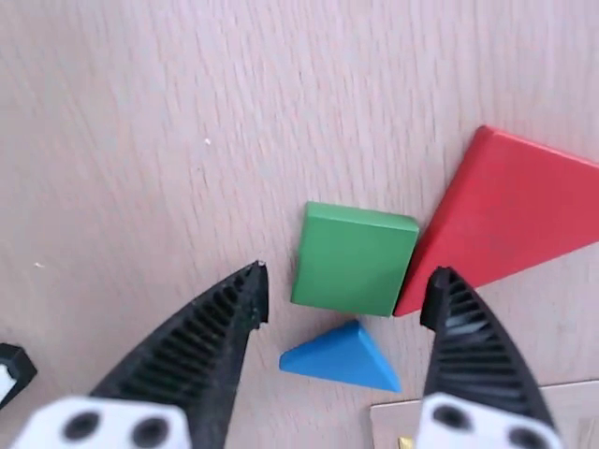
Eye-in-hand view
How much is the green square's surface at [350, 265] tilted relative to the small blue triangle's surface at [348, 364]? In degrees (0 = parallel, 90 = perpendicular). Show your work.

Normal (right, down, forward): x=0.00, y=0.43, z=-0.90
Other normal: x=0.00, y=0.44, z=-0.90
Result: 0°

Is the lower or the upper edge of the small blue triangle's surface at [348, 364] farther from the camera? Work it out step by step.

Normal (right, down, forward): x=0.00, y=0.44, z=-0.90
Result: Lower

